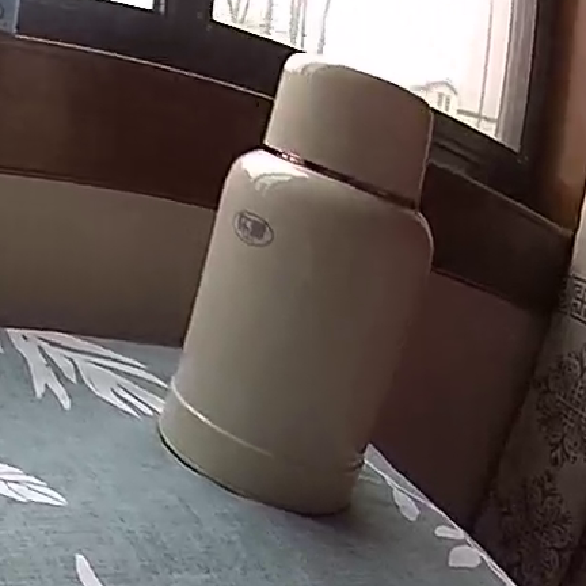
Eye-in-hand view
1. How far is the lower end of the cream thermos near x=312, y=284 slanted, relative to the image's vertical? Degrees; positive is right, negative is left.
-15
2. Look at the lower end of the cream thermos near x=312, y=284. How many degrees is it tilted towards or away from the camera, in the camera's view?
away from the camera by 3 deg
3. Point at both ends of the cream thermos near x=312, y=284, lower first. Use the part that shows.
x=246, y=498 and x=360, y=70
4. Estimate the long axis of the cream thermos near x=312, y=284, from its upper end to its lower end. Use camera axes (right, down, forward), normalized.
x=-0.31, y=0.95, z=0.07
